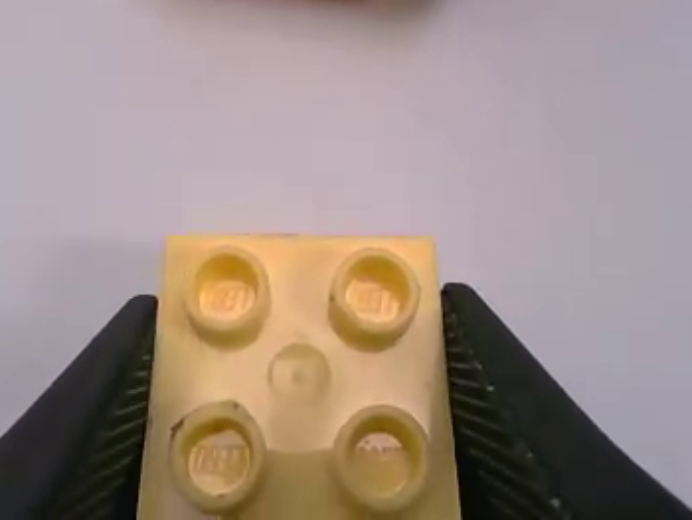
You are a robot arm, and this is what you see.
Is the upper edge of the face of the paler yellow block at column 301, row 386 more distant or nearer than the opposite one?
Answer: more distant
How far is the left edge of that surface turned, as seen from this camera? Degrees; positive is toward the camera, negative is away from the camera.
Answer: 1
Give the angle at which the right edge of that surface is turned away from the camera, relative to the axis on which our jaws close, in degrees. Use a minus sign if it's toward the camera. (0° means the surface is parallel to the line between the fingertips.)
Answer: 1
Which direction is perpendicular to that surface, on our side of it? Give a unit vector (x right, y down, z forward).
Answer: x=0.07, y=-0.33, z=-0.94
